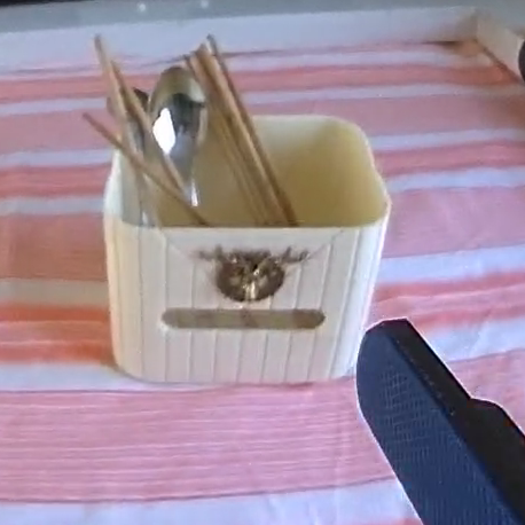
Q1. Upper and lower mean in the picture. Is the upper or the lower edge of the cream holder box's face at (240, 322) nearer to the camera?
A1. upper

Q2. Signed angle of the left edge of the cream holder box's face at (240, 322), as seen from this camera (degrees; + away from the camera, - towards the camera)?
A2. -3

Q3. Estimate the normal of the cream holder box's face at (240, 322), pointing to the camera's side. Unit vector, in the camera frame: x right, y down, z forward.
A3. [0.07, 0.64, -0.76]

